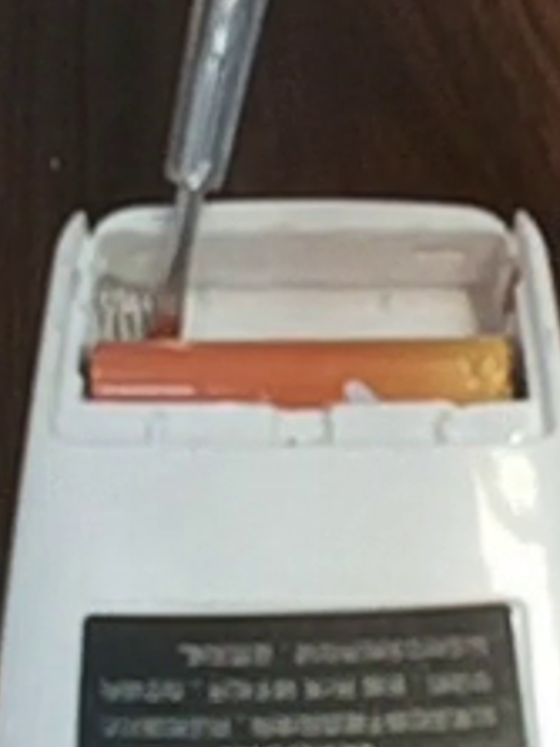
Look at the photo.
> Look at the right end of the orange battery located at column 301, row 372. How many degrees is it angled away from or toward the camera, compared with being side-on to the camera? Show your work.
Ends: right column 514, row 372; left column 88, row 369
Axis, left to right (right, down, forward): [1.00, 0.01, 0.02]
Result: away from the camera by 2°
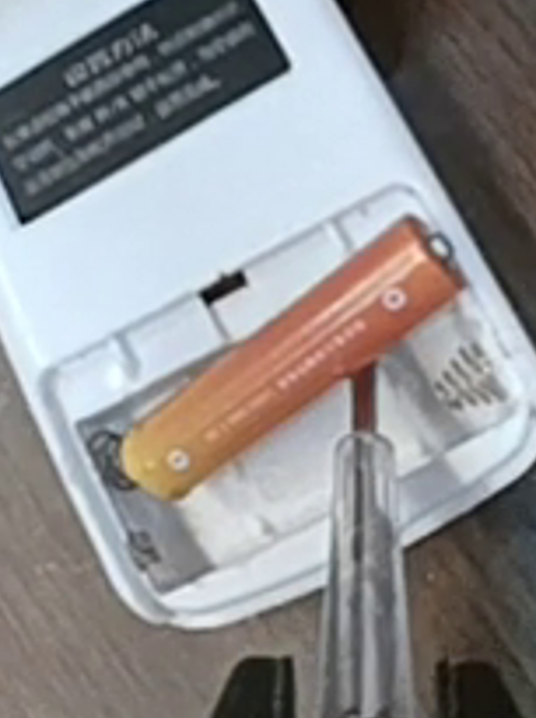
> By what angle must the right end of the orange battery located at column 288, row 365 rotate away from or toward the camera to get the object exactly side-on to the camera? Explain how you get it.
Ends: right column 448, row 253; left column 127, row 475
Axis, left to right (right, down, forward): [0.80, -0.56, -0.22]
Result: turn it away from the camera by 12°
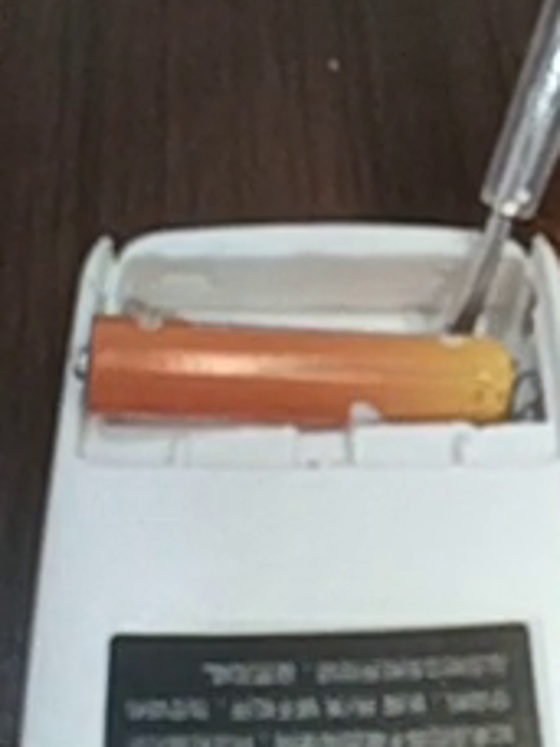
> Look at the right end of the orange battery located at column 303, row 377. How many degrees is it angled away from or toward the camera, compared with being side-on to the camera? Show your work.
Ends: right column 515, row 381; left column 91, row 370
Axis, left to right (right, down, forward): [0.99, 0.03, 0.11]
Result: away from the camera by 8°
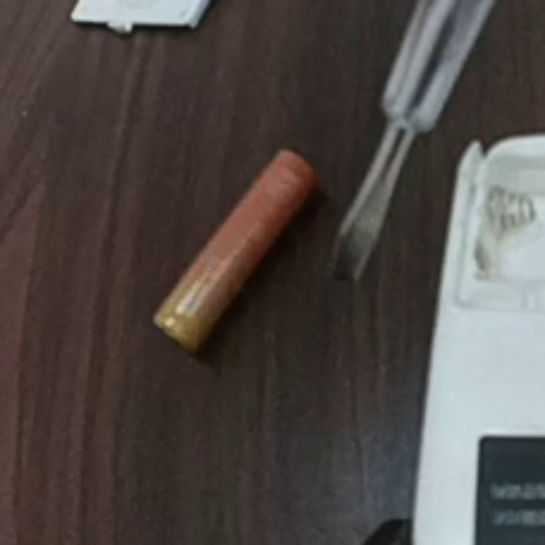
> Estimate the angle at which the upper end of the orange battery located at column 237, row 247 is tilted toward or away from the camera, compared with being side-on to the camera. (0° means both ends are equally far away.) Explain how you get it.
Ends: upper column 304, row 160; lower column 172, row 337
Axis, lower to upper (right, down, forward): [0.59, -0.79, 0.18]
Result: away from the camera by 10°
